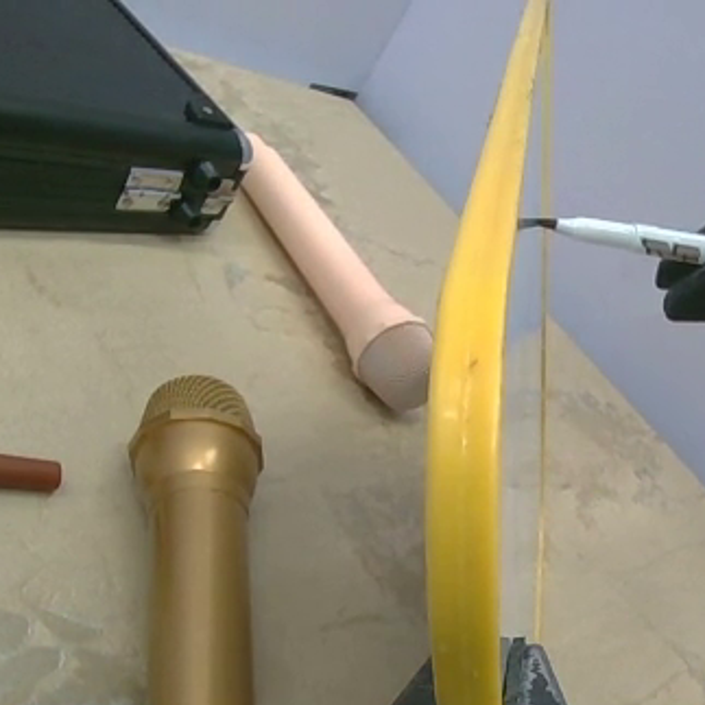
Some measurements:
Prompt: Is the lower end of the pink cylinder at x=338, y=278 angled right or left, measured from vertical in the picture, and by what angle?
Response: right by 35°

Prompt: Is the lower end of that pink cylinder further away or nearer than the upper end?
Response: nearer

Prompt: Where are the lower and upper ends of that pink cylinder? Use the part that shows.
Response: x=425, y=402 and x=240, y=139

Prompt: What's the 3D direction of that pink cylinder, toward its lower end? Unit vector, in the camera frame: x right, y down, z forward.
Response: x=0.42, y=0.64, z=-0.64

